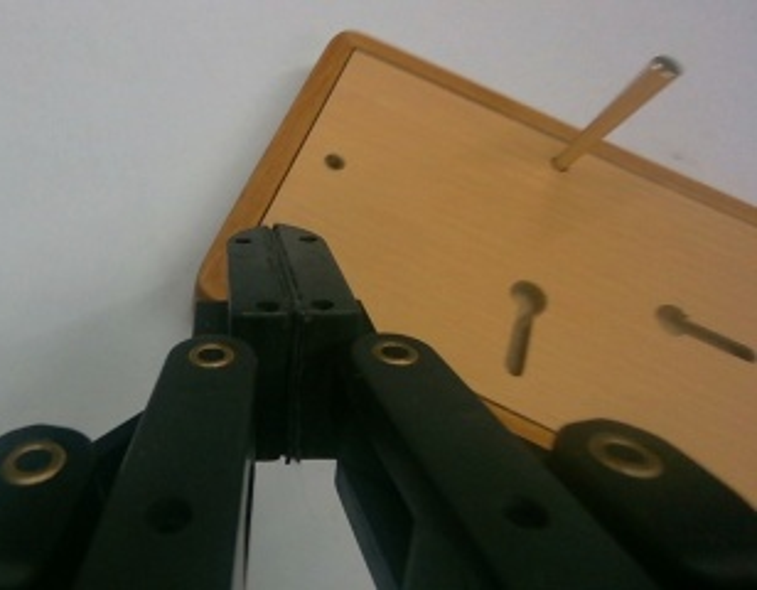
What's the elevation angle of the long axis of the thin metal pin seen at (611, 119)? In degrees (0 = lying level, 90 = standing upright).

88 degrees

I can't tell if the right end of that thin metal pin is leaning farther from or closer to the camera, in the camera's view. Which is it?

closer

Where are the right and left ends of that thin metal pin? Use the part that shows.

(673, 60) and (557, 169)

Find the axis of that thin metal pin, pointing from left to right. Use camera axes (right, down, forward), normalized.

[0.37, -0.43, -0.82]

